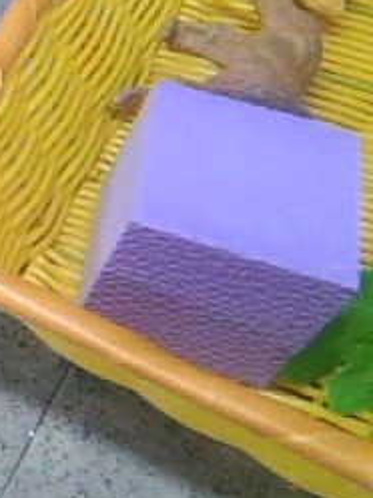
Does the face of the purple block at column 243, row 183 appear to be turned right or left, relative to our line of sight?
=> Right
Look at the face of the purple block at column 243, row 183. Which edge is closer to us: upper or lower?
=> The lower edge
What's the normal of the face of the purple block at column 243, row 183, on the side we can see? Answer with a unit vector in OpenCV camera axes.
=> x=0.34, y=-0.54, z=-0.77
